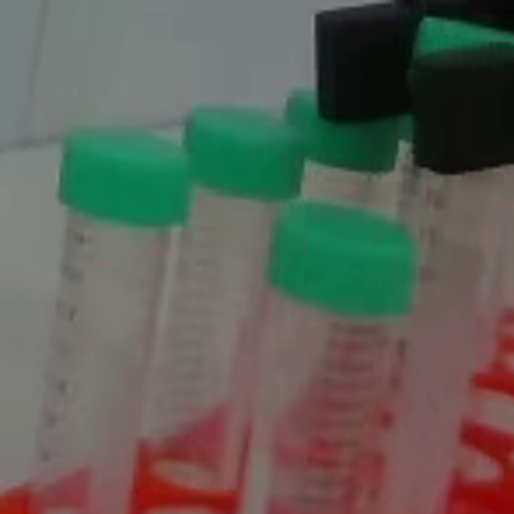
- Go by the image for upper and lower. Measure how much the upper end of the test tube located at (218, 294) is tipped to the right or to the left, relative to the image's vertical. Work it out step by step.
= Ends: upper (252, 110); lower (184, 485)
Result: right by 10 deg
